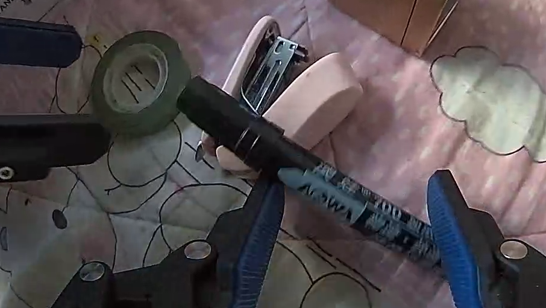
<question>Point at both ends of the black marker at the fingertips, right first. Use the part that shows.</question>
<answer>(444, 253) and (183, 90)</answer>
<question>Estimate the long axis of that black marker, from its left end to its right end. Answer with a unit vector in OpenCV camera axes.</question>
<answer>(0.84, 0.54, 0.06)</answer>
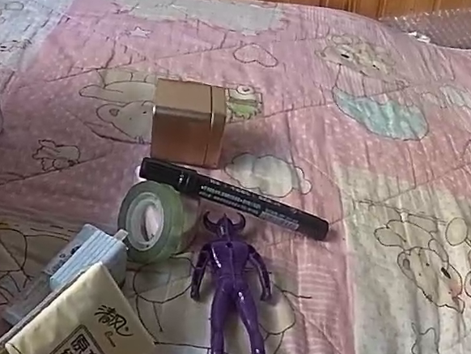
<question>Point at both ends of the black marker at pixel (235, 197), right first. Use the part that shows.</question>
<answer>(327, 234) and (141, 164)</answer>
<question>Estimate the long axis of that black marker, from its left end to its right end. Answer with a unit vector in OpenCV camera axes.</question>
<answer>(0.89, 0.31, 0.33)</answer>
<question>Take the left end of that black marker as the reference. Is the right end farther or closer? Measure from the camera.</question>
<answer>farther</answer>
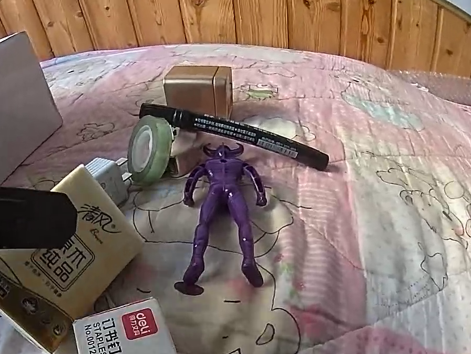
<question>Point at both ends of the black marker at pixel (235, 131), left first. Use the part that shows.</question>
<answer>(139, 111) and (328, 164)</answer>
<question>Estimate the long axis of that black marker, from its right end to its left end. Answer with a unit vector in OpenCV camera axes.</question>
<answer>(-0.96, -0.26, -0.12)</answer>
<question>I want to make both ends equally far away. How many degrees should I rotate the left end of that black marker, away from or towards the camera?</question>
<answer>turn it 6 degrees away from the camera</answer>
